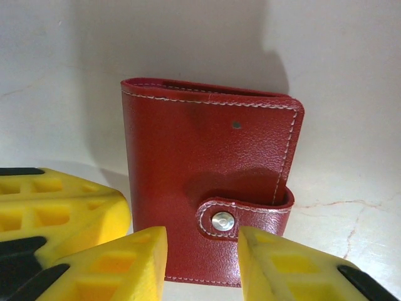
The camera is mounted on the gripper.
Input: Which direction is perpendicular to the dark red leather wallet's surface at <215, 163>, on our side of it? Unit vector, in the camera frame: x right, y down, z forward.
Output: (-0.09, 0.35, -0.93)
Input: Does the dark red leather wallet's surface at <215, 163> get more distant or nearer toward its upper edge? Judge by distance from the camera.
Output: Nearer
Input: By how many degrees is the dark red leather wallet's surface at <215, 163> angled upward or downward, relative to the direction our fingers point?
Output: Up by 6°
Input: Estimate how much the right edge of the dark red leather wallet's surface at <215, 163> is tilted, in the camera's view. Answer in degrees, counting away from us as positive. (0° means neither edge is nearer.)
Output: -2
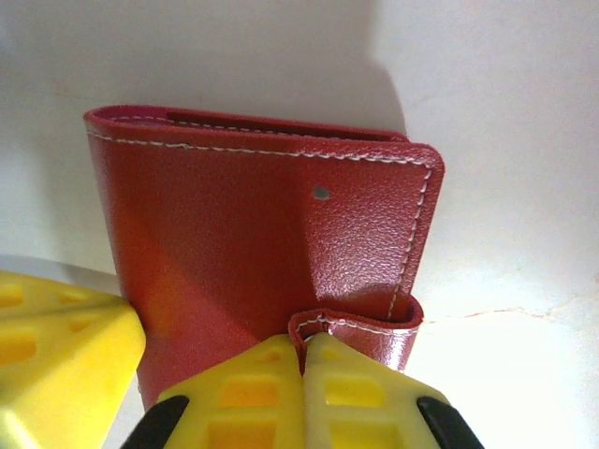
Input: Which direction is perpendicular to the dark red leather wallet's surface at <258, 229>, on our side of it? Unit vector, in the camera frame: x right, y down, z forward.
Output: (-0.04, 0.45, -0.89)
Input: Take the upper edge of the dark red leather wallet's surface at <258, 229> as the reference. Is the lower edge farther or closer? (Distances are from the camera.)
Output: Farther
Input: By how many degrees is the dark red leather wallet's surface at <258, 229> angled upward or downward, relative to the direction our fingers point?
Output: 0°
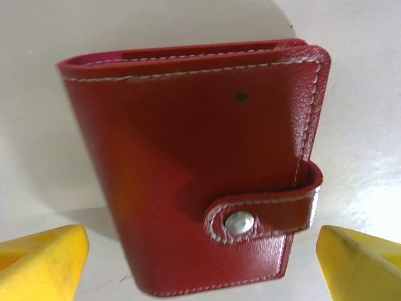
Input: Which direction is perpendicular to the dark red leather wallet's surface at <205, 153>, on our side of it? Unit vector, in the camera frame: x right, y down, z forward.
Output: (0.07, 0.51, -0.86)
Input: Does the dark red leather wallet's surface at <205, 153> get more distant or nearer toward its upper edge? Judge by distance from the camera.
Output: Nearer
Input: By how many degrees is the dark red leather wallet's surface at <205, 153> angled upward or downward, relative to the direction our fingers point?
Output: Down by 4°
